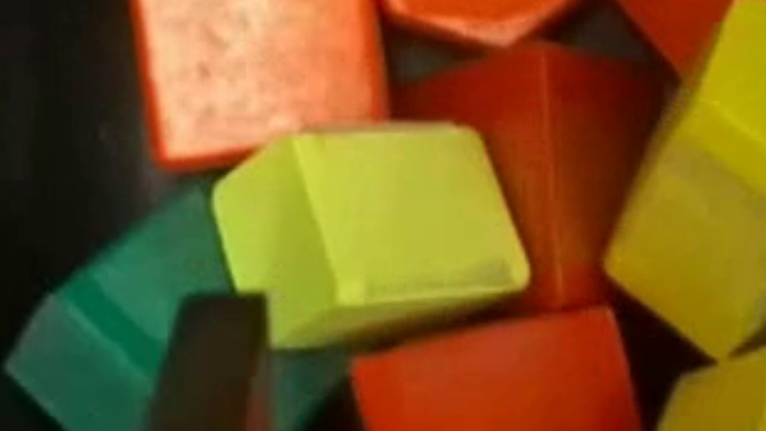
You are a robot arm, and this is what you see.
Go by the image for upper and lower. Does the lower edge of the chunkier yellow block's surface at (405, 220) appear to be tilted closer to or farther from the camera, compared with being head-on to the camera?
Closer to the camera.
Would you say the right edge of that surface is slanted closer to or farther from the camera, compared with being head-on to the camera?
Farther from the camera.
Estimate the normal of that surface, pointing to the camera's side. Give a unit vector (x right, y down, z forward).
x=0.48, y=-0.42, z=-0.77
